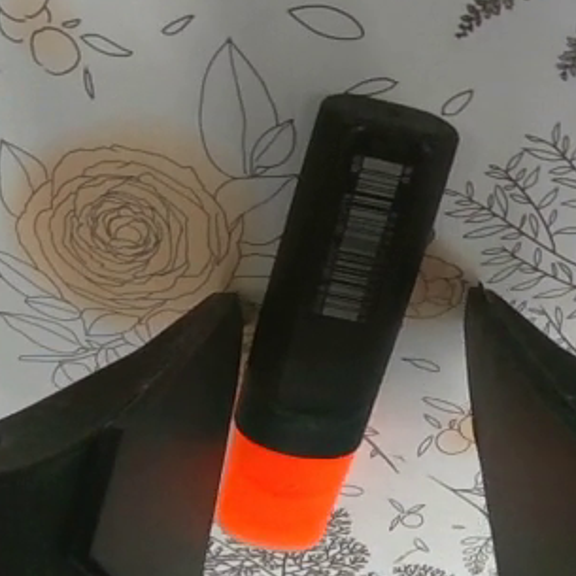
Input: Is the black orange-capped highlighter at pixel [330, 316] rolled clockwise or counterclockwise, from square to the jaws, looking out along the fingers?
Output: CW
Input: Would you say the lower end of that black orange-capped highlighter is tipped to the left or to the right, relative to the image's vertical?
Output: left
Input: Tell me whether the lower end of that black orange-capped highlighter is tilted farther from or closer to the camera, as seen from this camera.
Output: farther
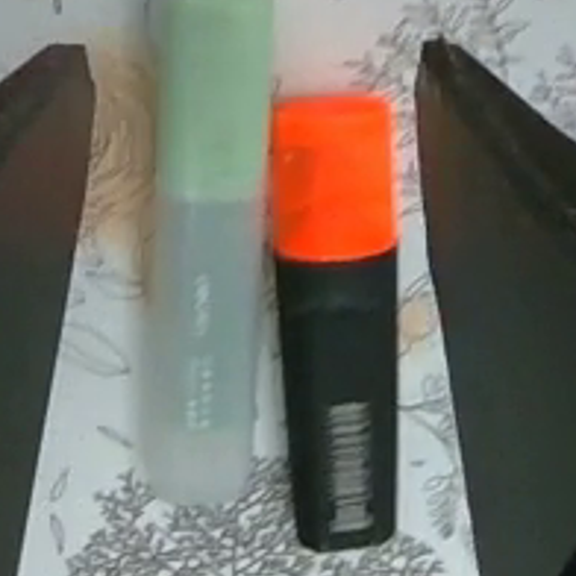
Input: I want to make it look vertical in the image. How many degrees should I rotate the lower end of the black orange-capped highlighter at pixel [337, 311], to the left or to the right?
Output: turn it left by 3°
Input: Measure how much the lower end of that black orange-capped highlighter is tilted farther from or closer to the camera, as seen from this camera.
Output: farther by 28°
